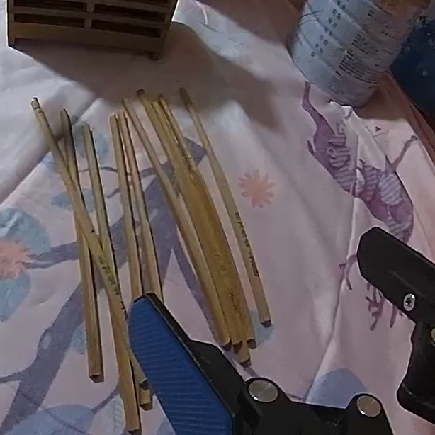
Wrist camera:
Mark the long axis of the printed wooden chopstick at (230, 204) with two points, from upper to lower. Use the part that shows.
(181, 88) and (266, 325)
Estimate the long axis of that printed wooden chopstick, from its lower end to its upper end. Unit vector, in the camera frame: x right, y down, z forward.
x=-0.32, y=-0.88, z=0.36
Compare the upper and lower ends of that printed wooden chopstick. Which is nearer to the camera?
the lower end
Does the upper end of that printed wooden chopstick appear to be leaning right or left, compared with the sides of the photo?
left
